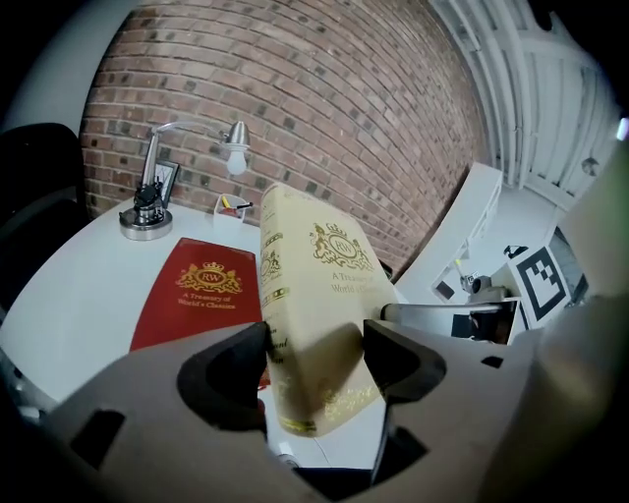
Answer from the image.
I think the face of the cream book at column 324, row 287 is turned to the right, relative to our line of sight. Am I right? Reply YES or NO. YES
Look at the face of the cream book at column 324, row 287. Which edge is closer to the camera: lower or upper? the lower edge
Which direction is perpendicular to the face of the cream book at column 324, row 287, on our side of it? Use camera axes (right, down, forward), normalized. x=0.57, y=-0.52, z=-0.64
